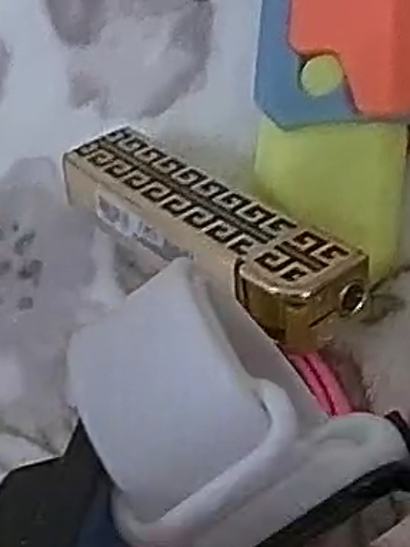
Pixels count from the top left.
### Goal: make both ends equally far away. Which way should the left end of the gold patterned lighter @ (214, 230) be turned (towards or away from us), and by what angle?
Turn it 43° towards us

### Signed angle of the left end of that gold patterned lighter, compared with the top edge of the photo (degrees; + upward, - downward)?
30

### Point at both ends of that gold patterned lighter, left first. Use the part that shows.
(70, 144) and (359, 314)

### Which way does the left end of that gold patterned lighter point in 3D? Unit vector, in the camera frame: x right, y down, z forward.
[-0.64, -0.41, 0.64]

